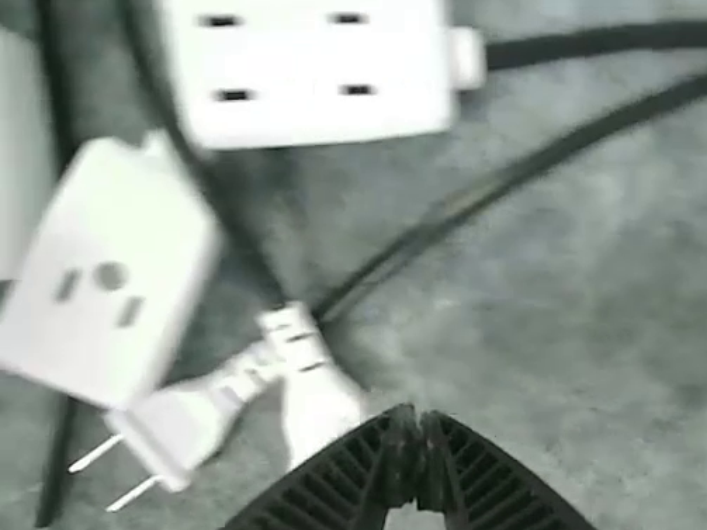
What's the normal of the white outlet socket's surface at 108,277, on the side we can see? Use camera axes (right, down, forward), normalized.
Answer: x=-0.03, y=-0.02, z=-1.00
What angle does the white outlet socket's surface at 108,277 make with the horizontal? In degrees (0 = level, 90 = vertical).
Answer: 10°
